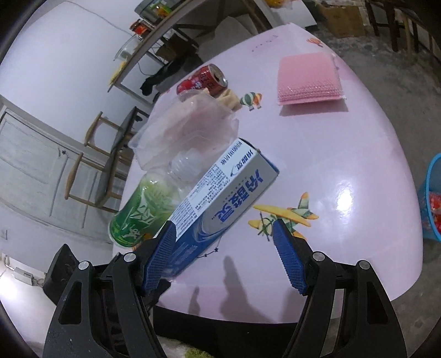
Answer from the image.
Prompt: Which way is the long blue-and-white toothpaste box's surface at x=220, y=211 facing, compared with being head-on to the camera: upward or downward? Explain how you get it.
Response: Normal (right, down, forward): [0.36, 0.51, -0.78]
Result: Down

